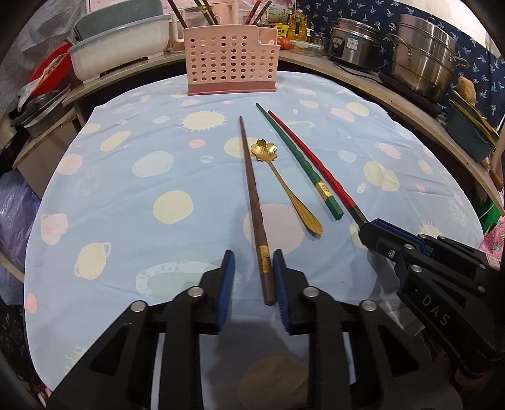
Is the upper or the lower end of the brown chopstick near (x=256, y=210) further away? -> The upper end.
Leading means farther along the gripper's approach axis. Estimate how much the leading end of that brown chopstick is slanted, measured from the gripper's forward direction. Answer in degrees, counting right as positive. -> -8
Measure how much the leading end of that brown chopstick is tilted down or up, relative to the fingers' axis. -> 35 degrees up.
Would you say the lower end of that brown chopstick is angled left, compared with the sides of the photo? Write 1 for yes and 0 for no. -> 0
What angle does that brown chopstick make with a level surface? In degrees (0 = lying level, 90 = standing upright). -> 1 degree.
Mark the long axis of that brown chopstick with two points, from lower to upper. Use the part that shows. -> (x=271, y=305) and (x=240, y=116)
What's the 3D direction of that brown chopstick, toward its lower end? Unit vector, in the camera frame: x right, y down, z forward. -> [0.12, 0.76, -0.63]
